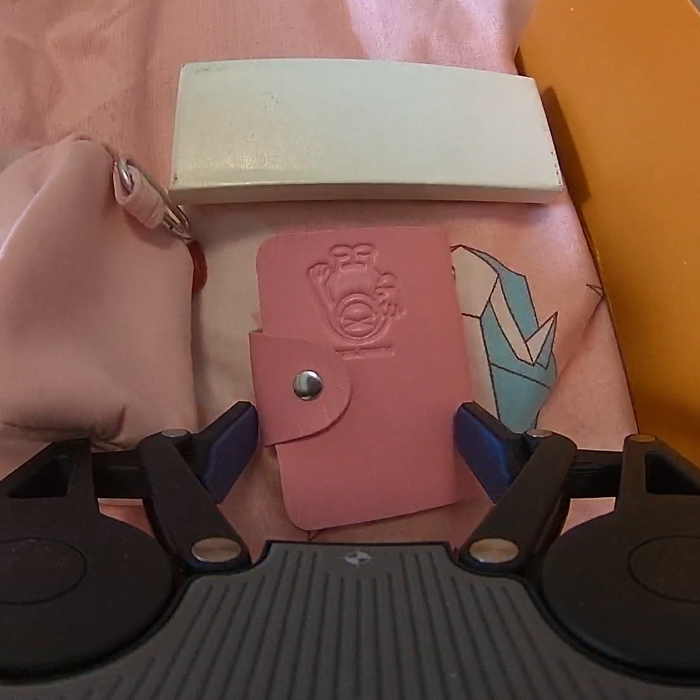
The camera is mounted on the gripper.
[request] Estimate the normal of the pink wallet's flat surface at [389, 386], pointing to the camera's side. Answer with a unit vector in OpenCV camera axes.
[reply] (0.15, -0.11, -0.98)
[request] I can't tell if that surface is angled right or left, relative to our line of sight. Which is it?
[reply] right
